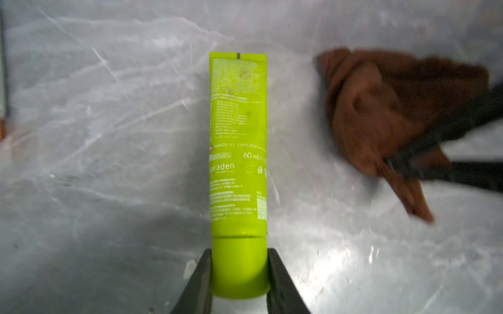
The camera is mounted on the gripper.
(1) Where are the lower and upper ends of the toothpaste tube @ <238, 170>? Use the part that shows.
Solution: <240, 299> and <235, 52>
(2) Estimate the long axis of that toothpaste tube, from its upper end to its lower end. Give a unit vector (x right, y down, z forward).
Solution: [0.04, 0.96, -0.26]
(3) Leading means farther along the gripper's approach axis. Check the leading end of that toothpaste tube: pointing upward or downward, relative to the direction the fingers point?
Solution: Upward.
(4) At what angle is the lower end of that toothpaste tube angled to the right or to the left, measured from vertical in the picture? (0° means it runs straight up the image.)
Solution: 1° to the right.
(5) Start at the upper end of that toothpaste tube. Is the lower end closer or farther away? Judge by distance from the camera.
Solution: Closer.
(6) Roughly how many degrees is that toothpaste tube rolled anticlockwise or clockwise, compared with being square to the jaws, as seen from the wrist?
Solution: 2° anticlockwise.
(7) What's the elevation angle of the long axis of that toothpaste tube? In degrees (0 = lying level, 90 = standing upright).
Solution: 2°.
